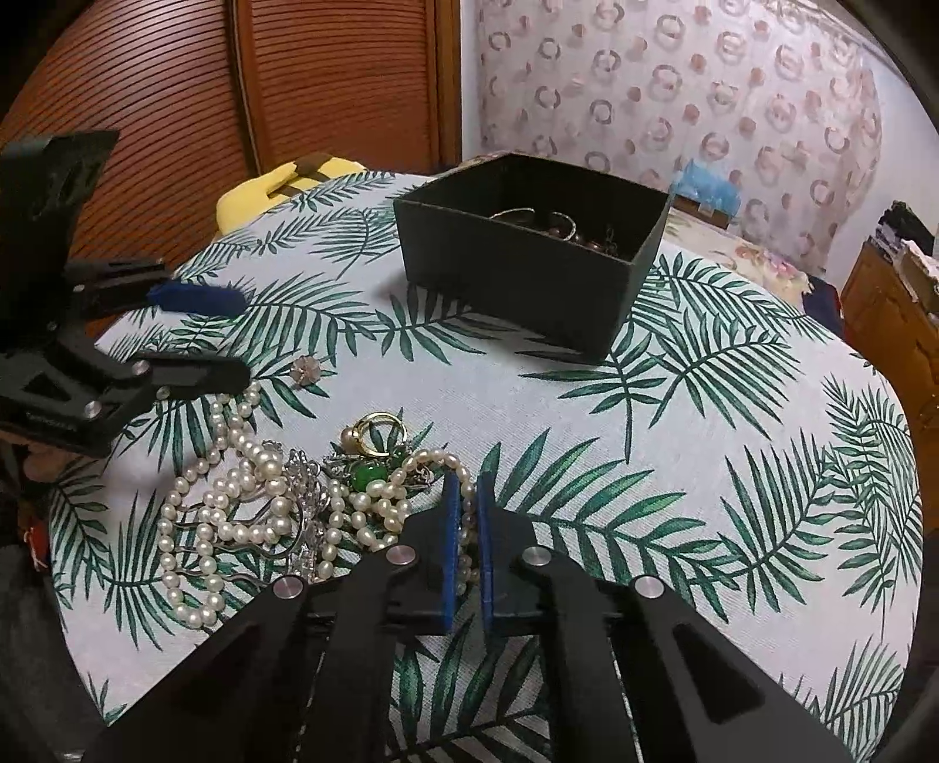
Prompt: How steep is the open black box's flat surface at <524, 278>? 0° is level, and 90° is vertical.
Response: 90 deg

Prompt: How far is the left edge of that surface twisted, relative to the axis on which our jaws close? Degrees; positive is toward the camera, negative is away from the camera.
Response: -35

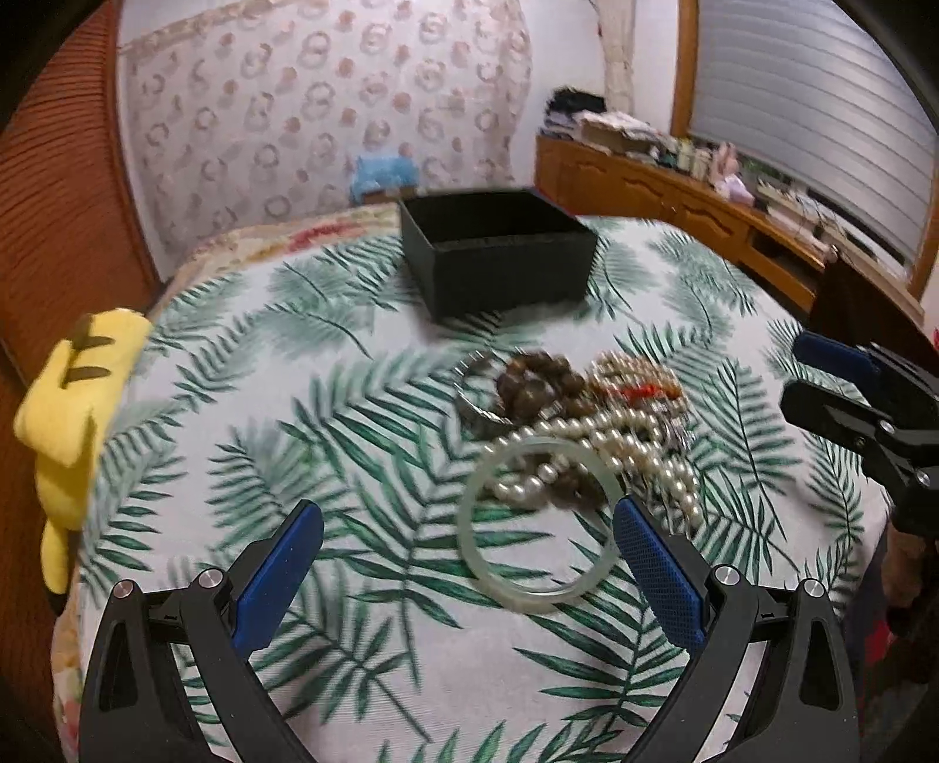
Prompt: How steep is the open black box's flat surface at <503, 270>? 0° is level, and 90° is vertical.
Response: 89 deg

